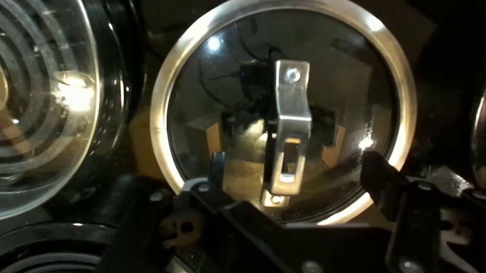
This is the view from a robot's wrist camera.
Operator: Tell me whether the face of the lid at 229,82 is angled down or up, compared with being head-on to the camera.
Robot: down
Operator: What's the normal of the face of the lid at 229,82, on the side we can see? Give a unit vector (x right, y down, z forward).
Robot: x=0.01, y=0.37, z=-0.93
